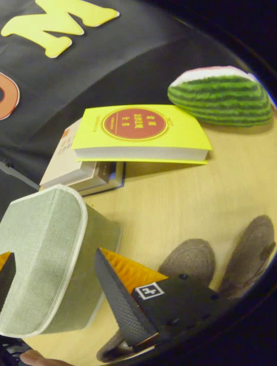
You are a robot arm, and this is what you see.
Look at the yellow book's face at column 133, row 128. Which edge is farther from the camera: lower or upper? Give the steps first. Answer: Normal (right, down, forward): (0.03, -0.54, -0.84)
Result: the upper edge
